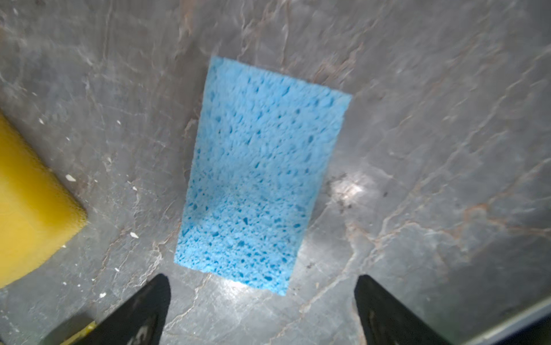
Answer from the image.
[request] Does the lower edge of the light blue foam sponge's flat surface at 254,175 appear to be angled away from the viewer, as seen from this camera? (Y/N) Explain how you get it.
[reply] Normal (right, down, forward): (-0.01, 0.20, -0.98)
Result: Y
